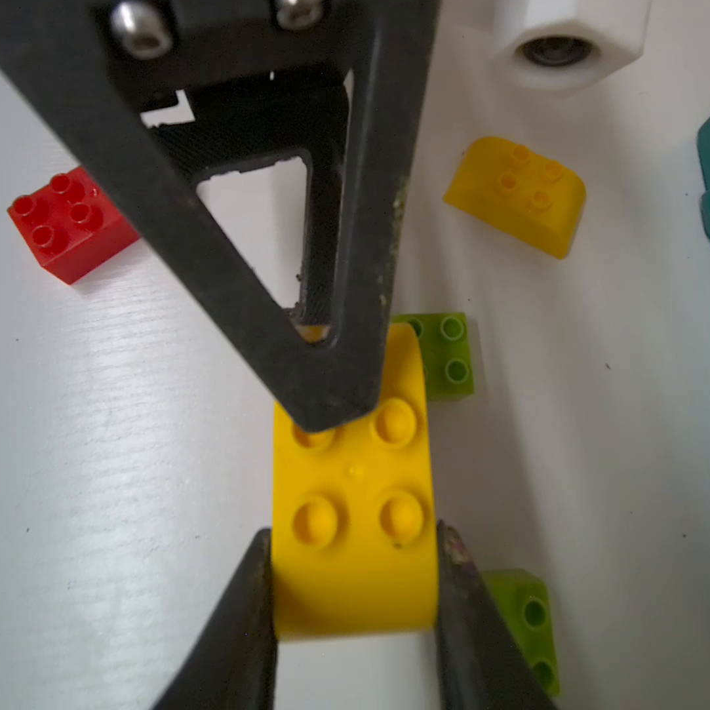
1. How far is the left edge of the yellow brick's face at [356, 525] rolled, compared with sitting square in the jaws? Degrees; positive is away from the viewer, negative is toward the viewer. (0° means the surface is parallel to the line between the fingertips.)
-2
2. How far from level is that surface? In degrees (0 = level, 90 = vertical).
5°.
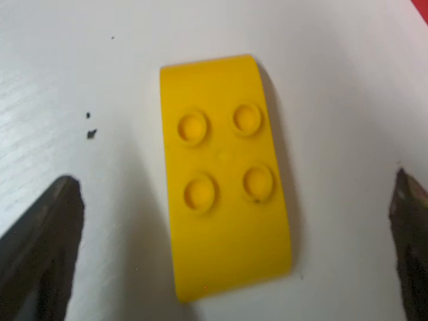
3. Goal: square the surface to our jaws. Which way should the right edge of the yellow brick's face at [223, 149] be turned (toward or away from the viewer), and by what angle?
Turn it 6° toward the viewer.
